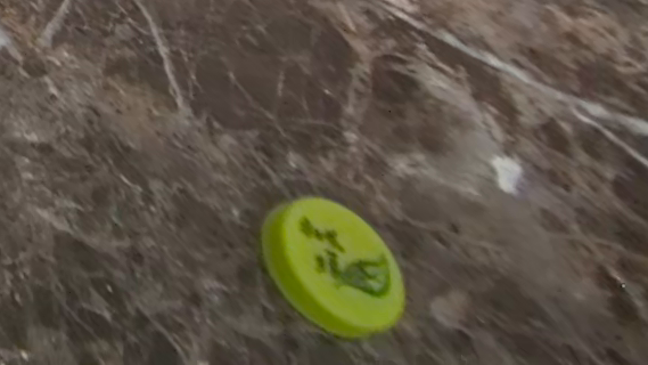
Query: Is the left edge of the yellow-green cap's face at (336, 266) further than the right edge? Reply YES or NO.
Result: NO
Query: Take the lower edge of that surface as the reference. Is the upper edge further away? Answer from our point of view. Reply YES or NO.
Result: YES
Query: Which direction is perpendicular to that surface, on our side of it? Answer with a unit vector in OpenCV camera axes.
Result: [0.47, -0.29, -0.83]
